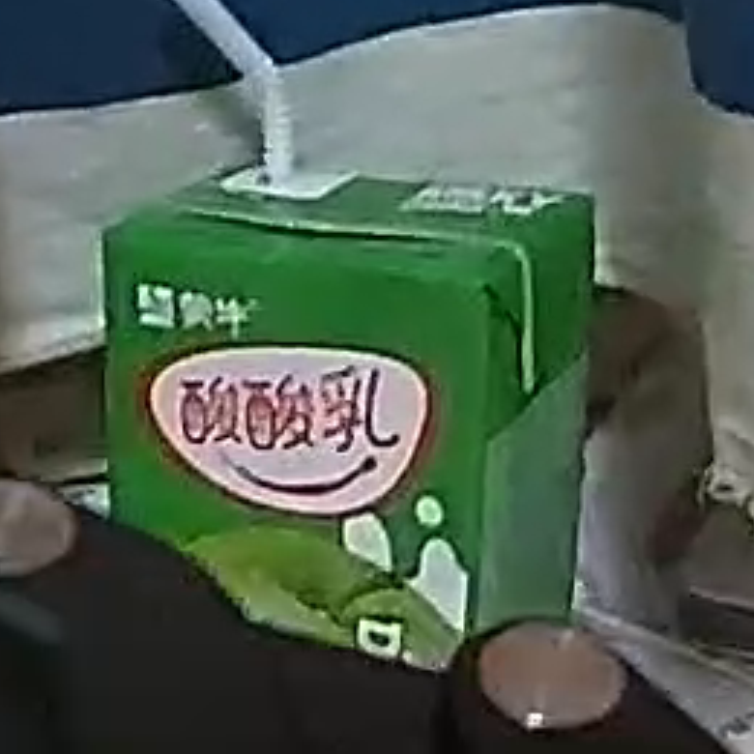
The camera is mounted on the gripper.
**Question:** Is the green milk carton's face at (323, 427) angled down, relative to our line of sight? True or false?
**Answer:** True.

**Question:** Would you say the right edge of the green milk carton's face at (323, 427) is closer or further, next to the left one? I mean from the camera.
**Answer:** Closer.

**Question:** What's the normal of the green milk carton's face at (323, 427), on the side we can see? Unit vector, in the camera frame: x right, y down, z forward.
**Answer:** [-0.45, 0.35, -0.82]

